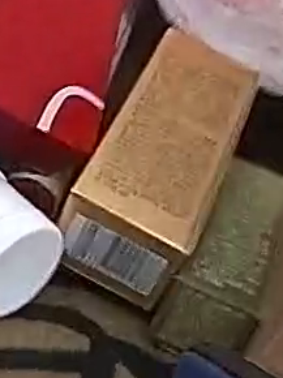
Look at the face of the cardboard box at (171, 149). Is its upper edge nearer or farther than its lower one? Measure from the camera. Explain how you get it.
Normal (right, down, forward): (0.37, -0.59, -0.71)
Result: farther

